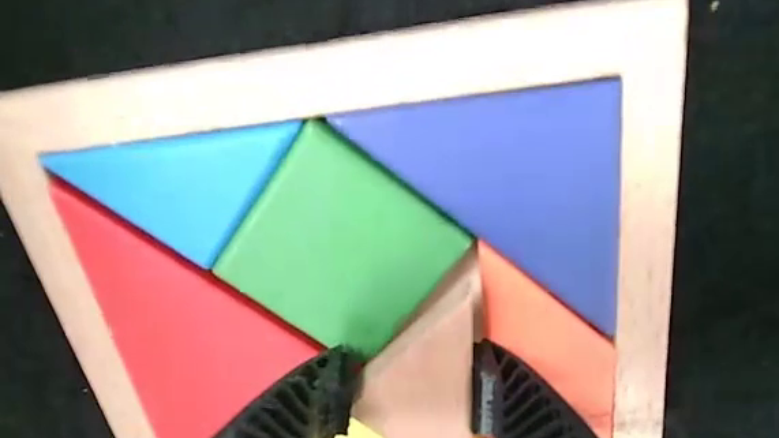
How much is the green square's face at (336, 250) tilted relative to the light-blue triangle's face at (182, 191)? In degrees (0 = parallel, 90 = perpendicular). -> 1°
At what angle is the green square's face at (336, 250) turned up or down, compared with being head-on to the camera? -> down by 25°
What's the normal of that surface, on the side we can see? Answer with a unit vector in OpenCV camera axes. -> [-0.08, 0.36, -0.93]
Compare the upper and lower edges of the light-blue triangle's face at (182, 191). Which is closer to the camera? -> upper
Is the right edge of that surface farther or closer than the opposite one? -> closer
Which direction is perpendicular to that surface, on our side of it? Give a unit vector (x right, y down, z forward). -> [-0.07, 0.37, -0.93]
